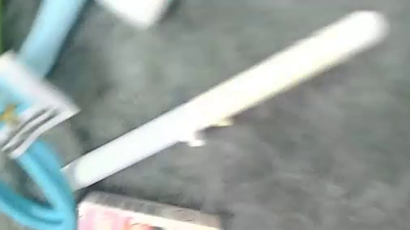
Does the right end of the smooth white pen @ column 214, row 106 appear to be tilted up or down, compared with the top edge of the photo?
Up.

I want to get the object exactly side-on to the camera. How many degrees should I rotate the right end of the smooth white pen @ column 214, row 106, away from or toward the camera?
Turn it 1° away from the camera.

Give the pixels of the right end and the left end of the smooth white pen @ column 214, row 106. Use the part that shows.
column 385, row 19 and column 67, row 180

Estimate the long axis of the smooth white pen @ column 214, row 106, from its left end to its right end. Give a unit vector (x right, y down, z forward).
(0.90, -0.44, -0.05)

